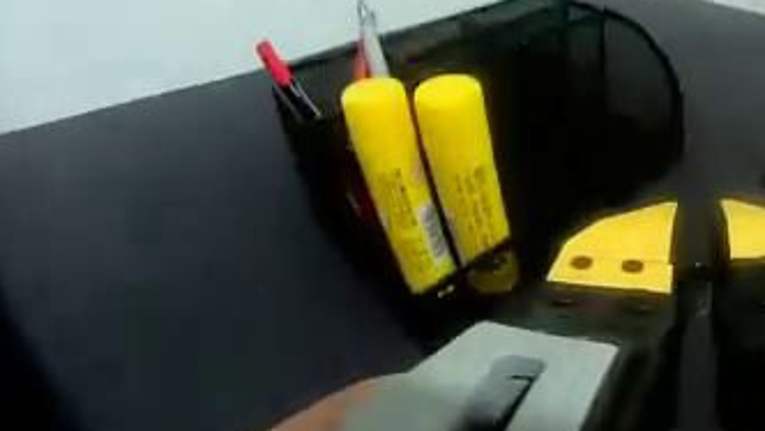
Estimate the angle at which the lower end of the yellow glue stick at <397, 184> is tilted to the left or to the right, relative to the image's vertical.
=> Right by 17°
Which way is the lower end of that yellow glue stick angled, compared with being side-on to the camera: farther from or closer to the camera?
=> Farther
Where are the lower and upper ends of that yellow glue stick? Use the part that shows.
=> <434, 288> and <371, 77>
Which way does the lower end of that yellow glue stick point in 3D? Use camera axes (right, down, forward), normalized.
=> [0.25, 0.80, 0.55]
